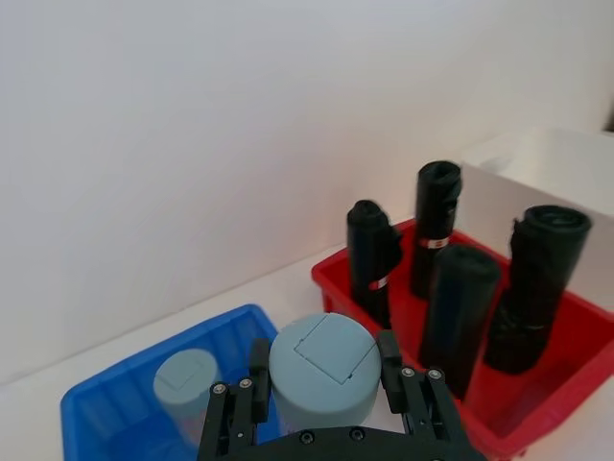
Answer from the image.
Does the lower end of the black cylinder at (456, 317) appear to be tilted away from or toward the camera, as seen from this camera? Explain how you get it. Ends: lower (441, 392); upper (471, 246)
Axis, upper to lower (right, down, forward): (0.05, 0.86, 0.51)
Result: away
